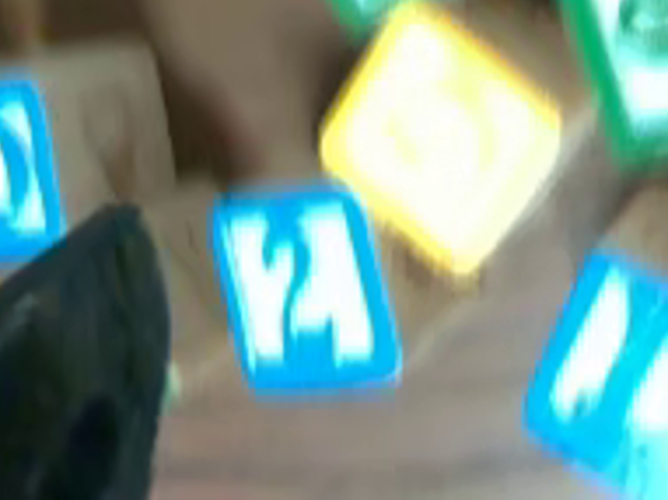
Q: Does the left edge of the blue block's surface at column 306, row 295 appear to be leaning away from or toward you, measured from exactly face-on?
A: away from me
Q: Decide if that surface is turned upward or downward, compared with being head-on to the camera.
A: downward
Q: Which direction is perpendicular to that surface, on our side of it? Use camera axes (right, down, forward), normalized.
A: [-0.53, 0.33, -0.78]
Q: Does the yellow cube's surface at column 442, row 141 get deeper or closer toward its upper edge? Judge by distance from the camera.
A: closer
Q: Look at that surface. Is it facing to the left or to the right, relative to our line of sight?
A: to the left
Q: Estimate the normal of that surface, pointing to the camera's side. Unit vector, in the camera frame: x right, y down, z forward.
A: [-0.51, 0.34, -0.79]
